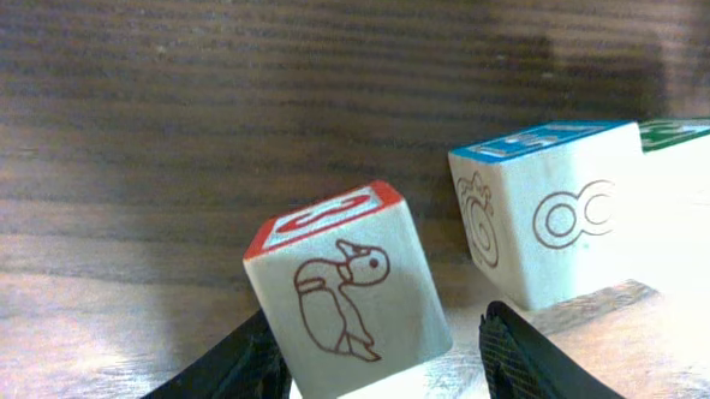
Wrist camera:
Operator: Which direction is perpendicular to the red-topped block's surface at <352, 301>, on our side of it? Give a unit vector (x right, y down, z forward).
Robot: (0.03, 0.21, -0.98)
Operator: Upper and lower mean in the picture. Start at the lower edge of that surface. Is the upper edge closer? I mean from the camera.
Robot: yep
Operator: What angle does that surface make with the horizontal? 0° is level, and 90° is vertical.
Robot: 4°
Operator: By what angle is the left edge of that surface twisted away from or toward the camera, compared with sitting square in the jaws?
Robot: toward by 6°
